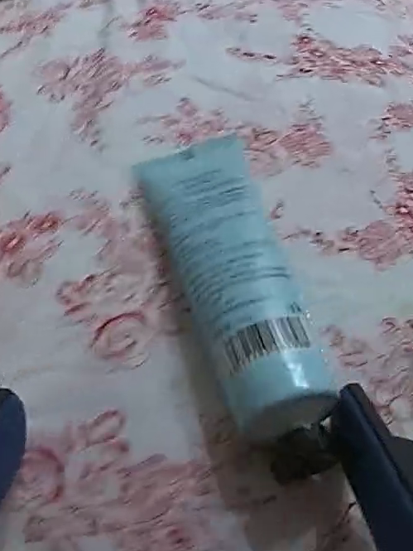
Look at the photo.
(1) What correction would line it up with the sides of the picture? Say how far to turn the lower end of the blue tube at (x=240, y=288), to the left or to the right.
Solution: turn it 21 degrees to the left
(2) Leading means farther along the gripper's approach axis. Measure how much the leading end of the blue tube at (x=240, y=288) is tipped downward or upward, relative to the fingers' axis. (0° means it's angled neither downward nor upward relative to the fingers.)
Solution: 32 degrees upward
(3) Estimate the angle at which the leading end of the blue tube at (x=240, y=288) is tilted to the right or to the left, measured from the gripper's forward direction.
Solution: 15 degrees to the left
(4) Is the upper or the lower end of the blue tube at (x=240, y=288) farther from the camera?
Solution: the upper end
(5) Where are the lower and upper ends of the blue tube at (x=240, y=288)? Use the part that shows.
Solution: (x=294, y=431) and (x=183, y=145)
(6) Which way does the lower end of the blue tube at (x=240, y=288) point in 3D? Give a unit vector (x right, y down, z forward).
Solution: [0.25, 0.73, -0.64]
